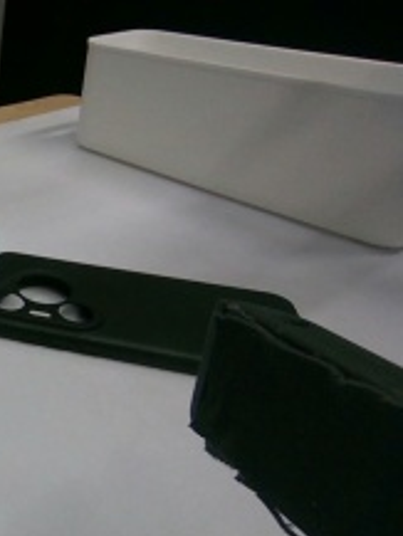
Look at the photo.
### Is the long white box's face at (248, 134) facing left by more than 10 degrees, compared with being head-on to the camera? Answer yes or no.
Yes.

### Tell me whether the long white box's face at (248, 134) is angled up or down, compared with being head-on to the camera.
Down.

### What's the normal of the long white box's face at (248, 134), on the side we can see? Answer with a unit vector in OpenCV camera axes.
(-0.46, 0.34, -0.82)

